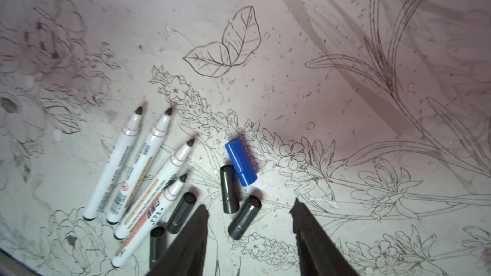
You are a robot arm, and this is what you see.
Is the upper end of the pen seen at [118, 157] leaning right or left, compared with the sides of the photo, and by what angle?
Right by 25 degrees

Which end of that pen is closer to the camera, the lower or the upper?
The upper end

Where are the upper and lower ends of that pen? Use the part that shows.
[142, 106] and [88, 220]

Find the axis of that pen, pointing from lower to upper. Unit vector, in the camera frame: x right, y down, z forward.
(0.54, -0.78, -0.33)

